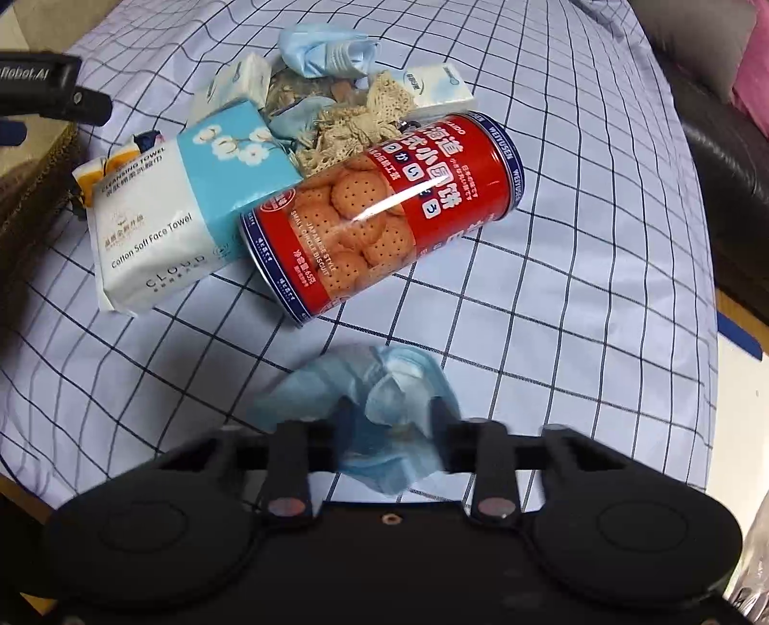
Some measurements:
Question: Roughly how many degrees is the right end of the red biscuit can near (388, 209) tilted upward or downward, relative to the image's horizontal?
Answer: 28° up

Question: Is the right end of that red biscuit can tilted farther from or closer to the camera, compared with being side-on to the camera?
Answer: farther

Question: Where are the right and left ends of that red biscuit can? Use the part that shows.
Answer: (515, 148) and (265, 280)

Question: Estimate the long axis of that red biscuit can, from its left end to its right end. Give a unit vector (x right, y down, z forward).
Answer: (0.85, -0.51, 0.10)

